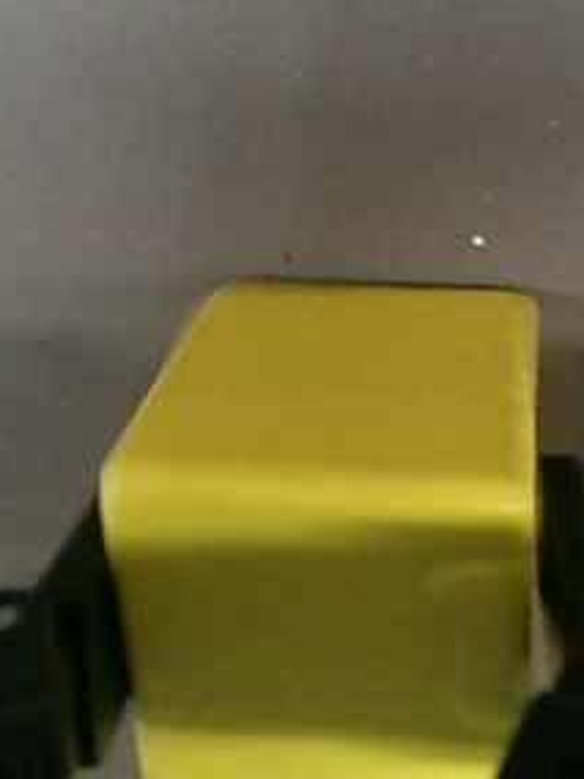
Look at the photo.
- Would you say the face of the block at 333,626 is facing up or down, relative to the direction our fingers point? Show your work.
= Normal (right, down, forward): x=-0.19, y=0.48, z=-0.85
Fingers: x=0.10, y=-0.35, z=0.93
Result: Down.
